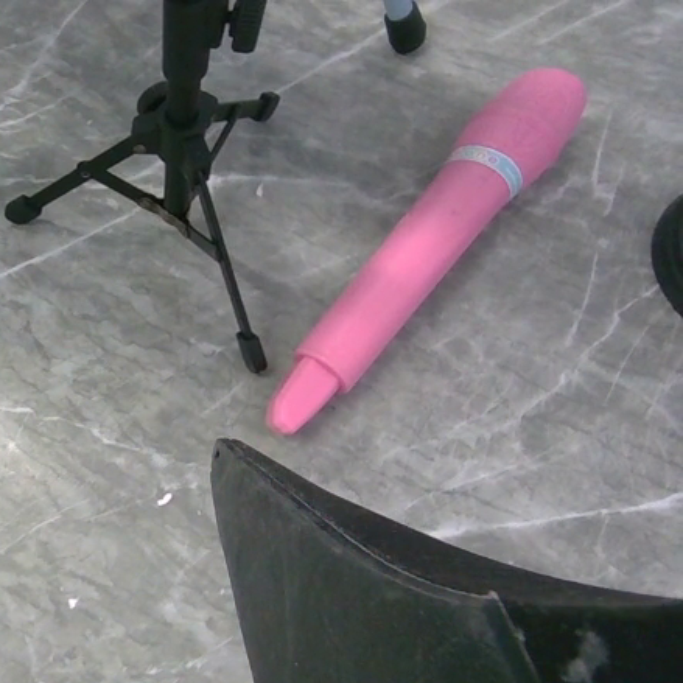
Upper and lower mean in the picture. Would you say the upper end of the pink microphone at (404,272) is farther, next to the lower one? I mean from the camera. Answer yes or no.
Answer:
Yes.
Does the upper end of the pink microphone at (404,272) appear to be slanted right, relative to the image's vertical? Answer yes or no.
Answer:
Yes.
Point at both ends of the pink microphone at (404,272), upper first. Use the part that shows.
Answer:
(570,73) and (273,429)
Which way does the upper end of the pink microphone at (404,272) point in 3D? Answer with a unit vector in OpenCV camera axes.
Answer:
x=0.56, y=-0.73, z=0.38
